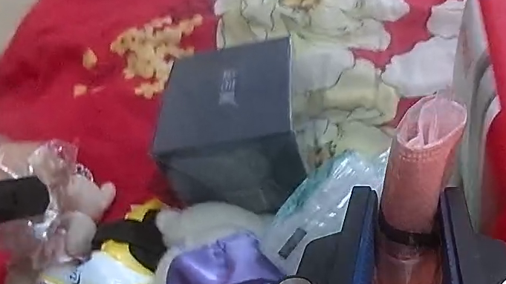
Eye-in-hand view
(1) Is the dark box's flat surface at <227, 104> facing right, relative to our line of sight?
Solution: no
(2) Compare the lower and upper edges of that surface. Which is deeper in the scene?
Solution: upper
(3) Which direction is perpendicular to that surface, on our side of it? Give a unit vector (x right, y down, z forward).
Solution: (-0.30, -0.62, -0.73)
